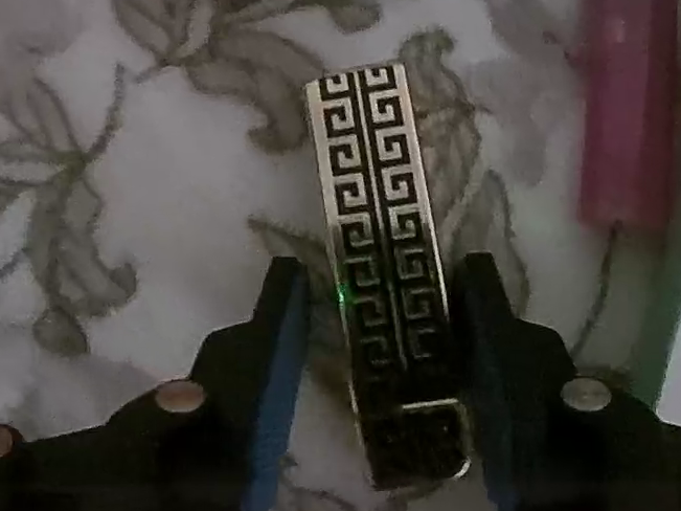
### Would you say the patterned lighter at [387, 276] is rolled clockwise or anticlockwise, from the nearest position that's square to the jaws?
Anticlockwise

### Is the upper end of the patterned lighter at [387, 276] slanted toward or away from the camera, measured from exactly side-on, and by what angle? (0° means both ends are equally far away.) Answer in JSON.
{"direction": "away", "degrees": 3}

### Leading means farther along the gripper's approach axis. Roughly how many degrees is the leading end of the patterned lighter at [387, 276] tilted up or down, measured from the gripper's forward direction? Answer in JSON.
{"direction": "up", "degrees": 57}

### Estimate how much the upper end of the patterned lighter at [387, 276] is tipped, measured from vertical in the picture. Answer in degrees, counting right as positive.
-10

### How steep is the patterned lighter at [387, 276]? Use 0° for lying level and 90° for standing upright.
2°

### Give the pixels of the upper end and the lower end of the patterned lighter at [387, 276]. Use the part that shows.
[353, 69] and [422, 483]

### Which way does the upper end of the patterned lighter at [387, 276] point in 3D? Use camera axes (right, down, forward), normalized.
(-0.15, -0.98, 0.09)

